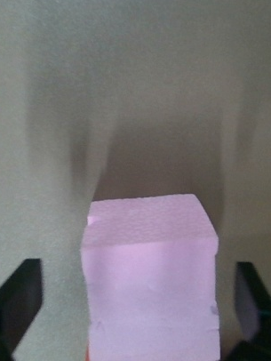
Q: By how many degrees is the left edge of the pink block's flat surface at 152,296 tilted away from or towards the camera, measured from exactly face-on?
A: 4 degrees towards
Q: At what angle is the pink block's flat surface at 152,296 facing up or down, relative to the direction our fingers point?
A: 7 degrees down
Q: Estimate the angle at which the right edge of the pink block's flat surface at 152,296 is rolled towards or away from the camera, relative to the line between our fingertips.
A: 5 degrees away
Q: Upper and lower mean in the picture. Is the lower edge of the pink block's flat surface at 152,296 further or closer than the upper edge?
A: Further
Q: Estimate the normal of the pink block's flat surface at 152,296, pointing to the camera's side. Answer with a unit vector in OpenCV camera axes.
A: x=0.01, y=0.28, z=-0.96
